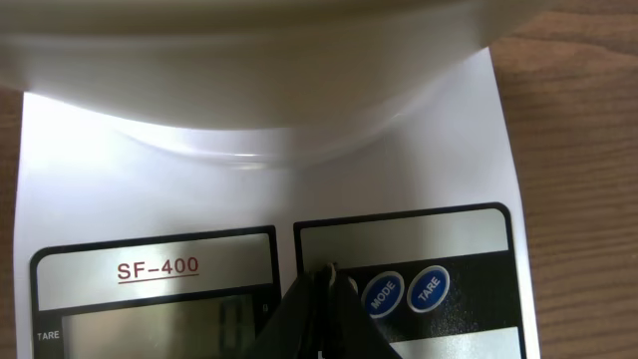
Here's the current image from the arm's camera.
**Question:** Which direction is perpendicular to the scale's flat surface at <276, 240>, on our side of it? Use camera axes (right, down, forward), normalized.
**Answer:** [0.08, -0.11, -0.99]

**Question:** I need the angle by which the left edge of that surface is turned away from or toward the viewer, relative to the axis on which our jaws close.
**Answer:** Toward the viewer by 5 deg.

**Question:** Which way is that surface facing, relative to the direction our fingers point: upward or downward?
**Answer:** Upward.

